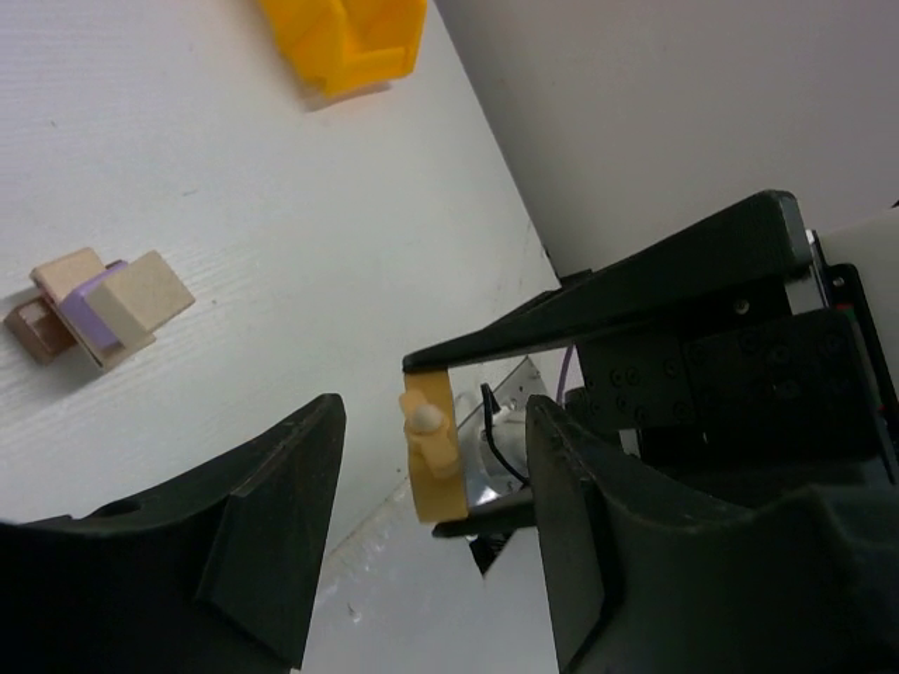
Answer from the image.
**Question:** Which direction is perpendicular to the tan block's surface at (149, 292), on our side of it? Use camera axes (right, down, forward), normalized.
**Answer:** [0.72, -0.20, -0.66]

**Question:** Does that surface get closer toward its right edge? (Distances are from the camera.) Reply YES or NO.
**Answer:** NO

